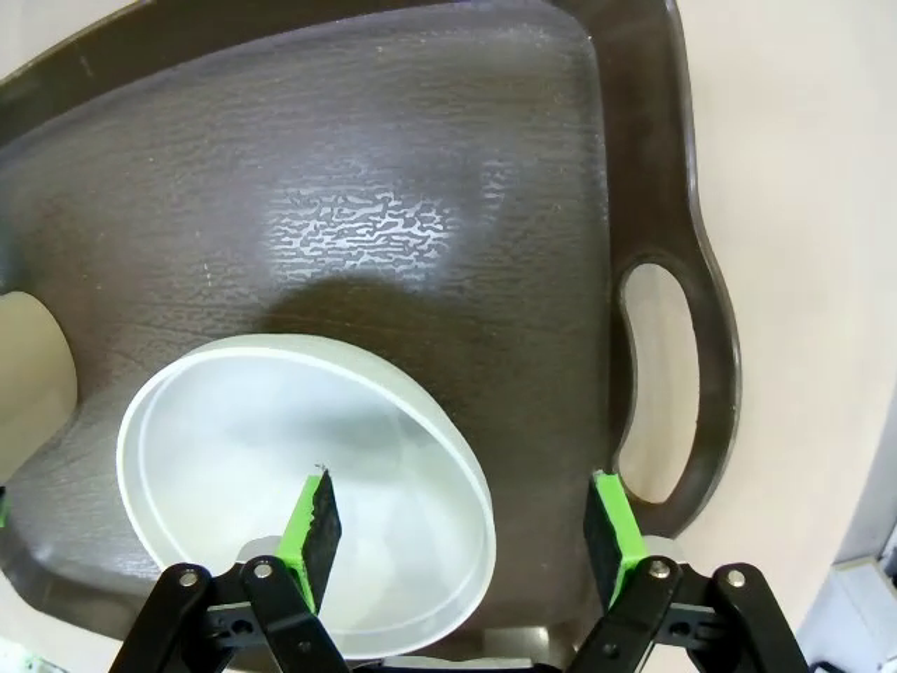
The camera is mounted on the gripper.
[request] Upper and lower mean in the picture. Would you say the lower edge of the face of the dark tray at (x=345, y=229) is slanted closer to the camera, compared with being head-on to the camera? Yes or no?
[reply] no
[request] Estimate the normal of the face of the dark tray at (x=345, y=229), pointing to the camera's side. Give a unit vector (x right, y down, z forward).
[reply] x=-0.05, y=0.35, z=-0.94
